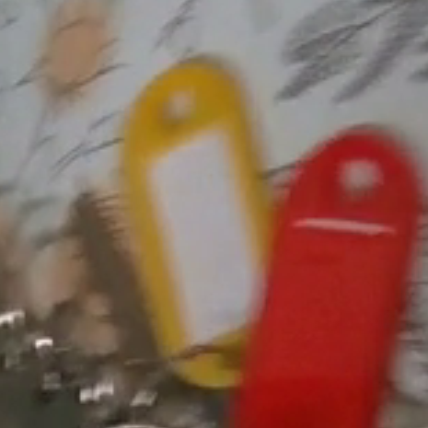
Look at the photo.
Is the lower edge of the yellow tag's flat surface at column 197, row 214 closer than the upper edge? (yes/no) Yes
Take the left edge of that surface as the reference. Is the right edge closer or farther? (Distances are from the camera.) Closer
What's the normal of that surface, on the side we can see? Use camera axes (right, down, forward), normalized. x=-0.59, y=-0.18, z=-0.79
